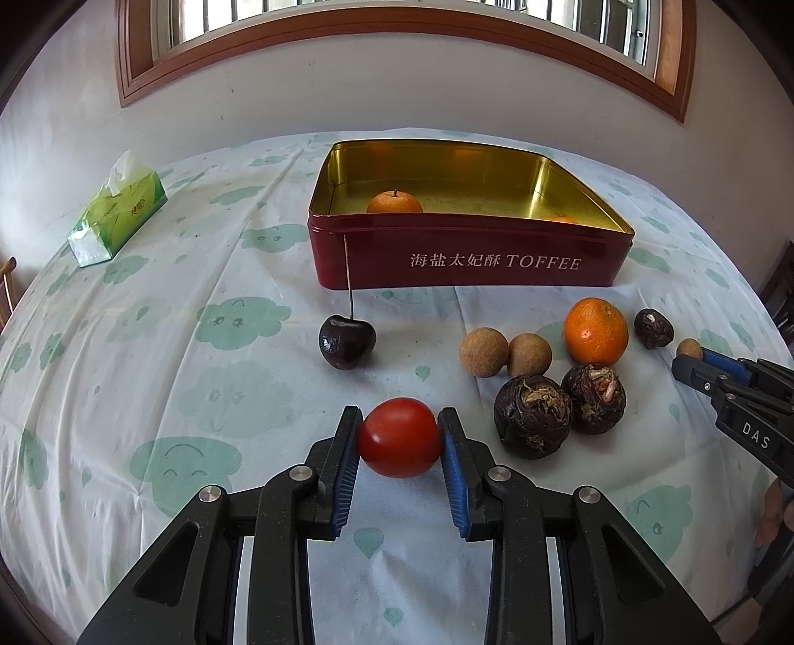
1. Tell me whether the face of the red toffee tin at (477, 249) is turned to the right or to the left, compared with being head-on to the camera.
Right
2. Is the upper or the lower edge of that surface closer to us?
Upper
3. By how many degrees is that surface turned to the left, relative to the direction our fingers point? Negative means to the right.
-6
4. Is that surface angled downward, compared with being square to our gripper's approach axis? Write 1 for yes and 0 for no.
1
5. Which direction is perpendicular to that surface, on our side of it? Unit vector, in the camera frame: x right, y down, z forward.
[0.08, 0.72, -0.69]
